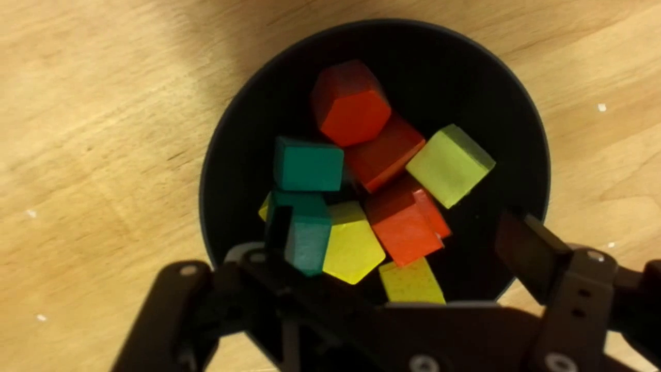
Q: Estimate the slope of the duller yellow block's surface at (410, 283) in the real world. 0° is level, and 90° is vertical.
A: 47°
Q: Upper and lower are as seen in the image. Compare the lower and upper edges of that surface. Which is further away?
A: the upper edge
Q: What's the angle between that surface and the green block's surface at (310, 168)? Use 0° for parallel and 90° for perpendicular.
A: 55°
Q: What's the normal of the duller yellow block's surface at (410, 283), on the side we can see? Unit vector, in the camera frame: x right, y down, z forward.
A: (-0.17, -0.45, -0.88)
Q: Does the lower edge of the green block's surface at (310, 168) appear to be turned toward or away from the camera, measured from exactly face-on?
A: away from the camera
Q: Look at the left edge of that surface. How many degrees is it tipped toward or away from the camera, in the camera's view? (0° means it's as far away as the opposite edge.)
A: toward the camera by 15°
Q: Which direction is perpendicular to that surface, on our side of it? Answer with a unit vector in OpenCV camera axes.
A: (0.29, 0.36, -0.89)
